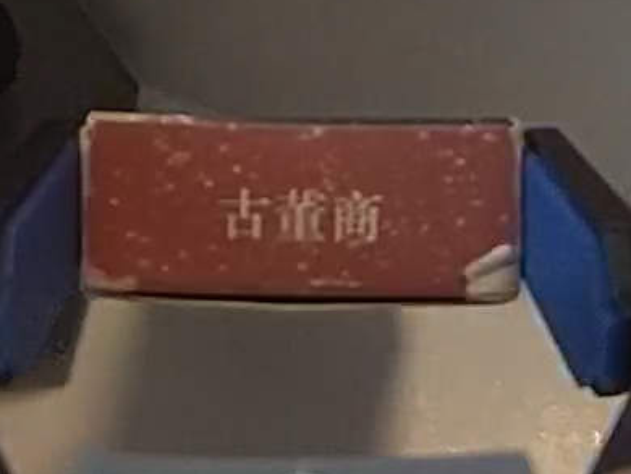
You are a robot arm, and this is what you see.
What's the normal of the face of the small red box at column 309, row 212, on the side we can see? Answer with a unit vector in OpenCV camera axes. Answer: [0.00, 0.05, -1.00]
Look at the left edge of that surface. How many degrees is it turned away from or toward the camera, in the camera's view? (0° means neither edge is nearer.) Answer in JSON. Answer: {"direction": "none", "degrees": 0}
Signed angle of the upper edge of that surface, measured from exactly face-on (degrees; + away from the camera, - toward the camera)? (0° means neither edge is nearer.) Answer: -2
